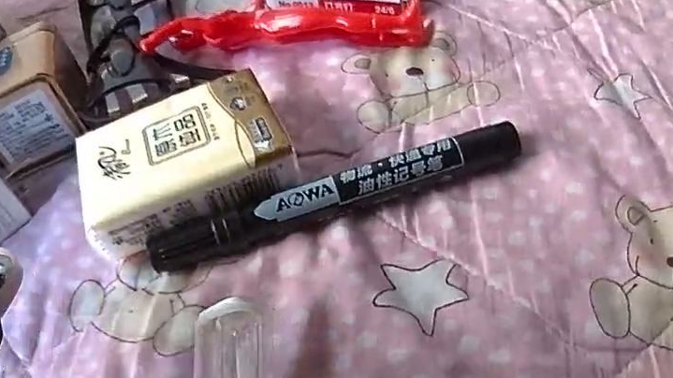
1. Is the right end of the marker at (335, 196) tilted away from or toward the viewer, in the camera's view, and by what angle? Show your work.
Ends: right (519, 135); left (151, 262)
Axis, left to right (right, down, forward): x=0.94, y=-0.33, z=0.09
Result: Away by 5°
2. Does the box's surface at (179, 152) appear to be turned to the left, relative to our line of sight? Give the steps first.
Normal (right, down, forward): x=-0.12, y=-0.63, z=-0.76
Result: Yes
